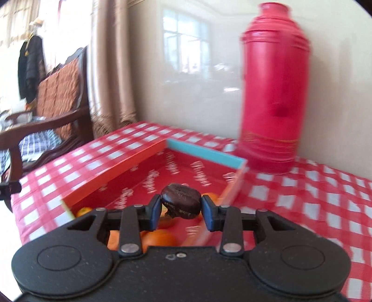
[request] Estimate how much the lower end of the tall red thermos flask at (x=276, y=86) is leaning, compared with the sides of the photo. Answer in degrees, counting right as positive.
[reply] -2
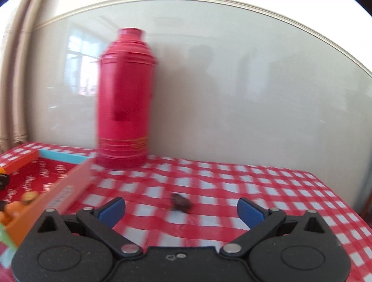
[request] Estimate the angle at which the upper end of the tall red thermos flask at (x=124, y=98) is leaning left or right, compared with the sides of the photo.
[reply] 5° right.
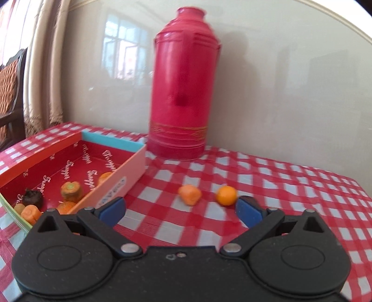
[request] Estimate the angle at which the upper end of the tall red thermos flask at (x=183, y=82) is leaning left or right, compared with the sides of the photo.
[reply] 5° right.
